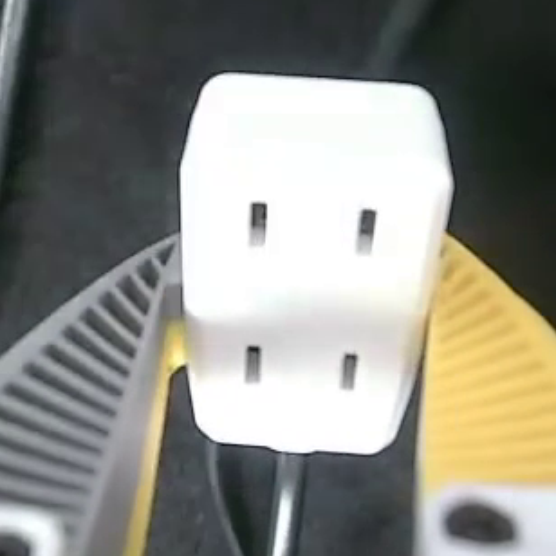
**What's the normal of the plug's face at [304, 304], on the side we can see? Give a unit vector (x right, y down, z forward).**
x=-0.06, y=0.61, z=-0.79

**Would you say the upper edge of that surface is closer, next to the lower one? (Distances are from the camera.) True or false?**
true

